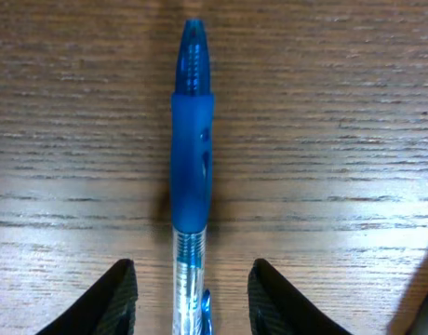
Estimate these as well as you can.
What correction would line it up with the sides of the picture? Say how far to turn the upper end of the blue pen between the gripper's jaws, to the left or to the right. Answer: turn it 2 degrees left
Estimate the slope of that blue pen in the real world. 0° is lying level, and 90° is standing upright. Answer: 3 degrees
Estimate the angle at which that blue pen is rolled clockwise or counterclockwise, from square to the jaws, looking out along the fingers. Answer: 2 degrees CW
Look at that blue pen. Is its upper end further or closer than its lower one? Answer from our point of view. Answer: closer
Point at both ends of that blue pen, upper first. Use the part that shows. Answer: 195,19 and 185,334
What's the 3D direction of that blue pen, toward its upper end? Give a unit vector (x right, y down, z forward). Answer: [0.06, -0.93, -0.37]
